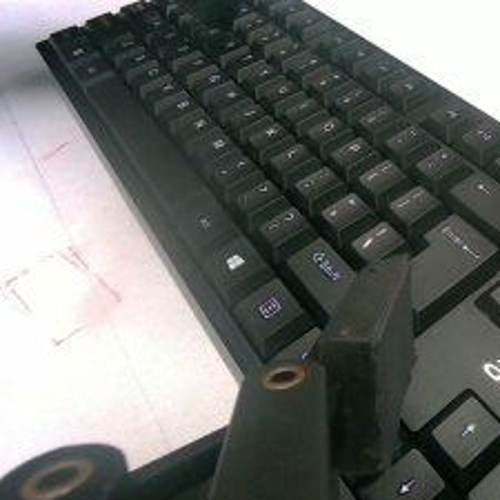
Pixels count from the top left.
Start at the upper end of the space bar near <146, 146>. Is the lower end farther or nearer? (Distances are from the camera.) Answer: nearer
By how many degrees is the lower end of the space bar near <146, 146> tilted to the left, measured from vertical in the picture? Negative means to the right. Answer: -36
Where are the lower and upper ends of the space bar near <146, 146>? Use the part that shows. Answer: <188, 202> and <100, 81>
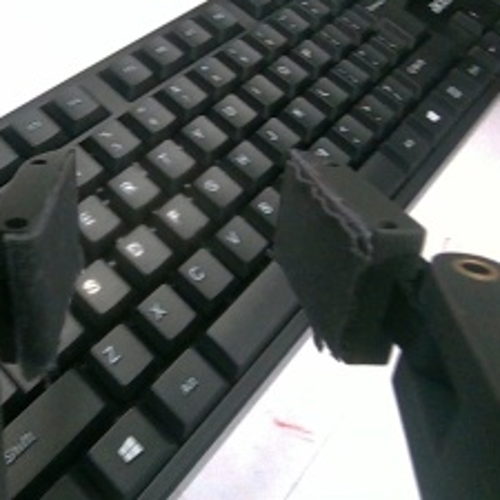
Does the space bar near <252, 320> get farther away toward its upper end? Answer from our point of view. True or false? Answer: true
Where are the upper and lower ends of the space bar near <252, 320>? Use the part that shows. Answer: <291, 275> and <213, 364>
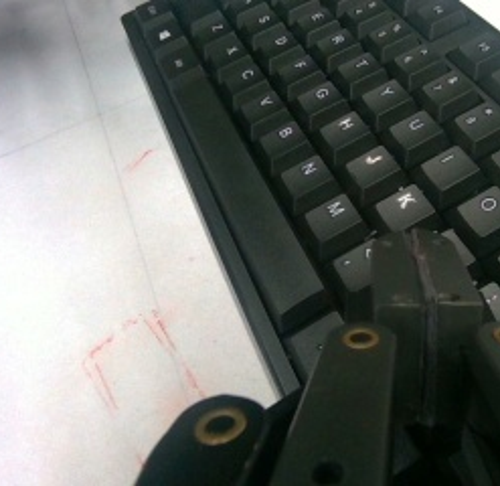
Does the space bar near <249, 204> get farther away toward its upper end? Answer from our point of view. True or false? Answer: true
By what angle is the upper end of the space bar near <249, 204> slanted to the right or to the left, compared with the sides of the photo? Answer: 28° to the left
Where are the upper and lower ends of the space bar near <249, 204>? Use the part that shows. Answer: <183, 78> and <308, 318>
